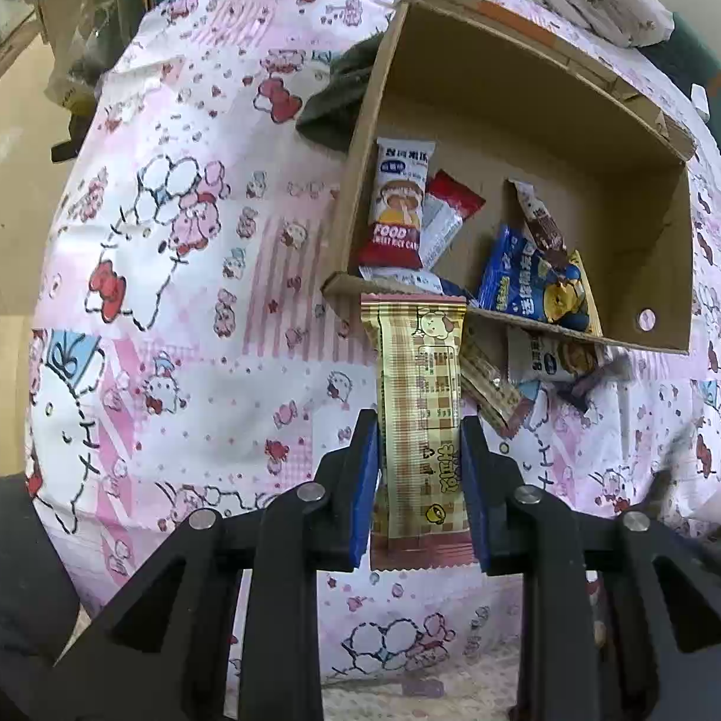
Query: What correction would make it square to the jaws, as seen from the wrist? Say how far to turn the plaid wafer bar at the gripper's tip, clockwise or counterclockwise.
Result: Turn it clockwise by 2°.
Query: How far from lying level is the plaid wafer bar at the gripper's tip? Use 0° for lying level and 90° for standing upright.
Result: 1°.
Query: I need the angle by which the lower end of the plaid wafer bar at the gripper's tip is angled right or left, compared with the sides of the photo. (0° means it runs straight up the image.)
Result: Right by 2°.
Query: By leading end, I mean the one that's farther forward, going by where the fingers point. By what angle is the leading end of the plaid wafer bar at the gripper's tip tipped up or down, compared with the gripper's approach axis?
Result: Up by 62°.
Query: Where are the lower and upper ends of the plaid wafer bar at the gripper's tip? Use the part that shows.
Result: [423, 567] and [415, 292]
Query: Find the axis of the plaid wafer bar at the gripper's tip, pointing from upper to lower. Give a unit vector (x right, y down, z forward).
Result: [0.00, 0.99, -0.15]
